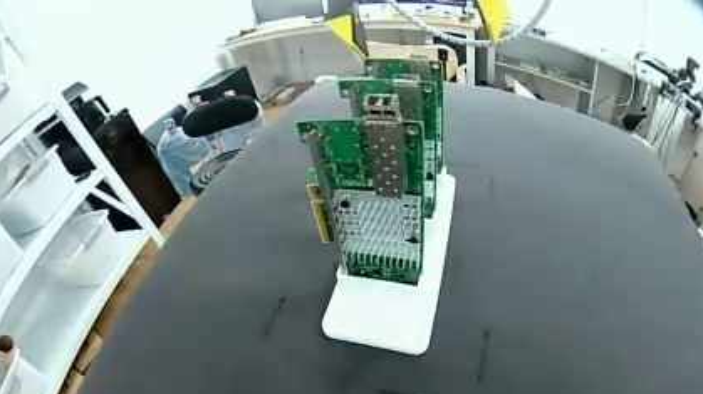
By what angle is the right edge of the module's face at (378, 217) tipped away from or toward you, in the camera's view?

toward me by 11 deg

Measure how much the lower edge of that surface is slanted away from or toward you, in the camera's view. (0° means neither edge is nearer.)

away from me by 38 deg

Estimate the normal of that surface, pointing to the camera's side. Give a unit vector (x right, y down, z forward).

(-0.19, 0.57, -0.80)

